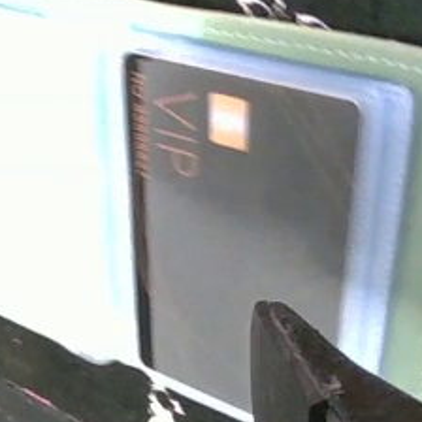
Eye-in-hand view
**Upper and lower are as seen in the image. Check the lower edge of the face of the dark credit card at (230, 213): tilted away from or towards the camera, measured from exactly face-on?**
away from the camera

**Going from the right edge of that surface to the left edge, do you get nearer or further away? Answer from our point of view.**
further away

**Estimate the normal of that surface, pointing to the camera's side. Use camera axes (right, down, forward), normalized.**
(-0.53, 0.43, -0.73)

